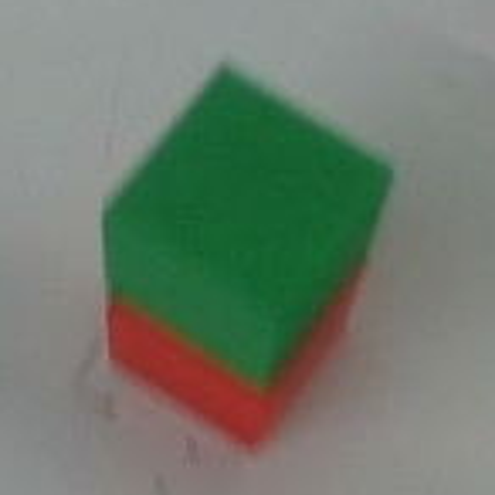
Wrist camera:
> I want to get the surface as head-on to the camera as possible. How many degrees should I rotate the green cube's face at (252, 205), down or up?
turn it down by 28 deg
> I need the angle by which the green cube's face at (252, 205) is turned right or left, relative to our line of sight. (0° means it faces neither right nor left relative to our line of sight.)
right by 7 deg
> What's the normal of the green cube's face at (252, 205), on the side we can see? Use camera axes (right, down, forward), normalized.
(0.10, -0.45, -0.89)
